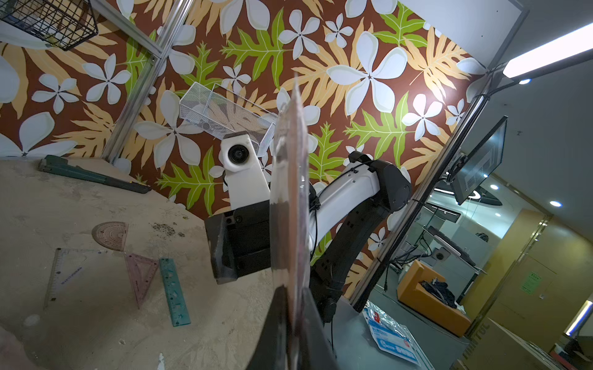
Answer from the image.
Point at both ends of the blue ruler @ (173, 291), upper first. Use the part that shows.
(164, 257) and (182, 327)
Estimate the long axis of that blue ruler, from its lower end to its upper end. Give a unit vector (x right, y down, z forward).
(-0.61, -0.44, 0.66)
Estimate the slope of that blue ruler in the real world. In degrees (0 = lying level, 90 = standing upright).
0 deg
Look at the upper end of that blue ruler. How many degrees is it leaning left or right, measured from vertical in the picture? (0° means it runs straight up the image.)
14 deg left
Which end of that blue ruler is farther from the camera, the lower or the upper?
The upper end
